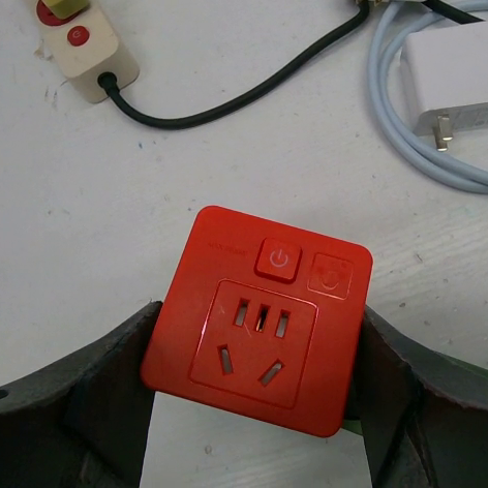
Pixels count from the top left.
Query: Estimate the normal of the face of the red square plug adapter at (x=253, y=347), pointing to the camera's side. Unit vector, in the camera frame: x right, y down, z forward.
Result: [-0.05, -0.32, -0.94]
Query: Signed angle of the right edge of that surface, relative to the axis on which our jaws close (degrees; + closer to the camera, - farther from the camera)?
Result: -1
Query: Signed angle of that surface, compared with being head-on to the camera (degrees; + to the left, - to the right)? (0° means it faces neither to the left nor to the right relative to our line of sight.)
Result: 2
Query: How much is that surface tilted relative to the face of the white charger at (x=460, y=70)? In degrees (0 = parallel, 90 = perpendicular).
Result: 12°
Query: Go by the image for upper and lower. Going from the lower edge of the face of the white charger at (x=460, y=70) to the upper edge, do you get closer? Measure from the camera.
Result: no
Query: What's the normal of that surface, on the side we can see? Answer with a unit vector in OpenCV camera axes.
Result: [-0.25, -0.24, -0.94]
